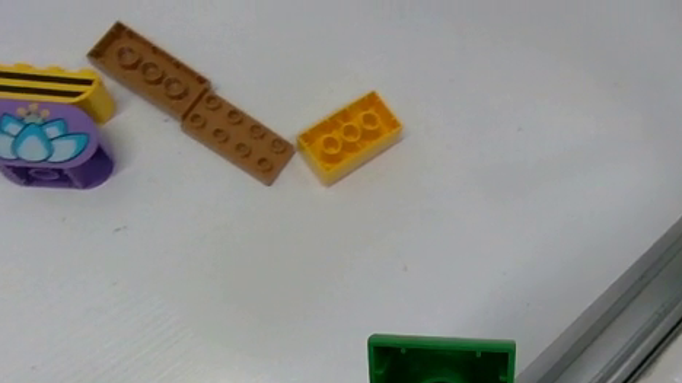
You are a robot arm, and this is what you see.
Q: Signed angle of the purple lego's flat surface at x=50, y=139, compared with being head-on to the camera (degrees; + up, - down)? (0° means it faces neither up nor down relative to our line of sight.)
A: 26
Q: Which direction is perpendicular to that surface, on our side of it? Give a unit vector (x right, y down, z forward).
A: (0.08, -0.38, -0.92)
